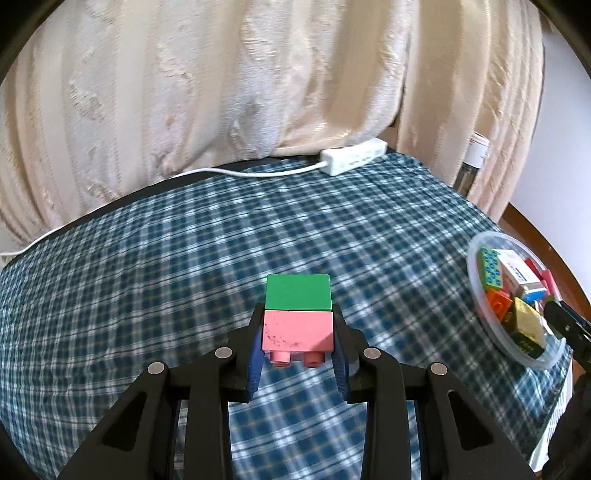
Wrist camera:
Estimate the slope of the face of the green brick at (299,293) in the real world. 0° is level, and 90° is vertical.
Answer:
7°
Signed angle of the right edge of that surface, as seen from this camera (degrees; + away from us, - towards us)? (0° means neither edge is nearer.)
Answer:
1
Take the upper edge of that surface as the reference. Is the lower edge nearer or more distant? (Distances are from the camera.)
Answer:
Nearer
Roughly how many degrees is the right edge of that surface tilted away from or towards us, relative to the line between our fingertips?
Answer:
1° towards
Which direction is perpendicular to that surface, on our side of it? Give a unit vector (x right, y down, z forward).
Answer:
x=0.00, y=-0.63, z=-0.78
